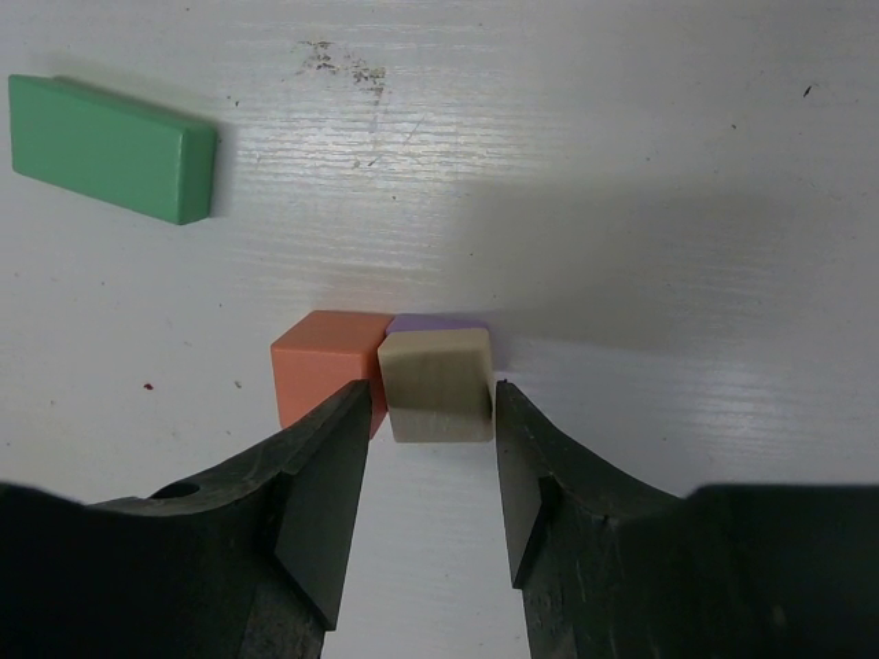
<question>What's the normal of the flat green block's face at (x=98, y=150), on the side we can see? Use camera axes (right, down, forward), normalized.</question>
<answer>[-0.21, 0.35, -0.91]</answer>
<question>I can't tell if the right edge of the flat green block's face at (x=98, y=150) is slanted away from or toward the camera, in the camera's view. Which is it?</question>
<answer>Toward the camera.</answer>
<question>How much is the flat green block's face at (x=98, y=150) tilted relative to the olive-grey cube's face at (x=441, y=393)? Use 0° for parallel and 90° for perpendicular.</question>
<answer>9°.</answer>
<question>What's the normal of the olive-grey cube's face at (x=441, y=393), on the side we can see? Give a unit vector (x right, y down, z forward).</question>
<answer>[-0.07, 0.31, -0.95]</answer>
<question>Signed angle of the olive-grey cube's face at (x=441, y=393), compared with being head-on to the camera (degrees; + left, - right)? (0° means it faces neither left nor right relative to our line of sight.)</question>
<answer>4</answer>
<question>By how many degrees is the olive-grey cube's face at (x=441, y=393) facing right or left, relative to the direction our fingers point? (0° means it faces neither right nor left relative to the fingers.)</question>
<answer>Left by 3°.</answer>
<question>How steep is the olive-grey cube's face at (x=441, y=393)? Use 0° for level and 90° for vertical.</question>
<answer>8°.</answer>
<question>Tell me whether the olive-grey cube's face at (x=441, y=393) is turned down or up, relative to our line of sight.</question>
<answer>Down.</answer>
